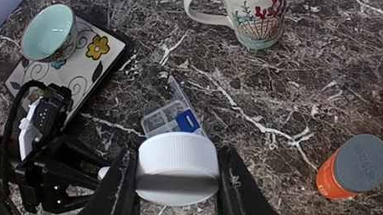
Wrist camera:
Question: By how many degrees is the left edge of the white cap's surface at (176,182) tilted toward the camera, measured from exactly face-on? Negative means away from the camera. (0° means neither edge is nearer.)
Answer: 5

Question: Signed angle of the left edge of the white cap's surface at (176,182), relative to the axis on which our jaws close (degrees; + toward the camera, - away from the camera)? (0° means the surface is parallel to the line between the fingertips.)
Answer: 3

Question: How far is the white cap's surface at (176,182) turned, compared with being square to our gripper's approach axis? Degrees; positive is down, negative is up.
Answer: 0

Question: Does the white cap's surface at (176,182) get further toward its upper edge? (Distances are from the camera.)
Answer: No.

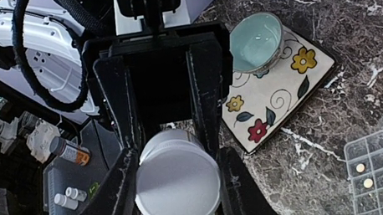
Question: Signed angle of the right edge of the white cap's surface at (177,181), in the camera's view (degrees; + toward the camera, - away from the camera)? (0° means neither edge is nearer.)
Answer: -3

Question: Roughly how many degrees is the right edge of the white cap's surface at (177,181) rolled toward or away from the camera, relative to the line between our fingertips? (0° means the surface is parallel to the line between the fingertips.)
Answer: 3° away from the camera.

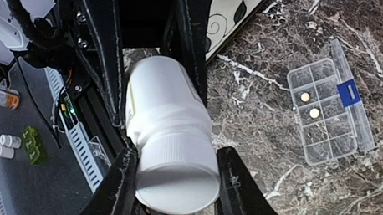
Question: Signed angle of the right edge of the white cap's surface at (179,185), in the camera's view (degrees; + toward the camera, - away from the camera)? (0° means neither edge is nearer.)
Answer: -1

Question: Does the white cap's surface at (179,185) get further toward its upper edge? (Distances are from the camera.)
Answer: No.

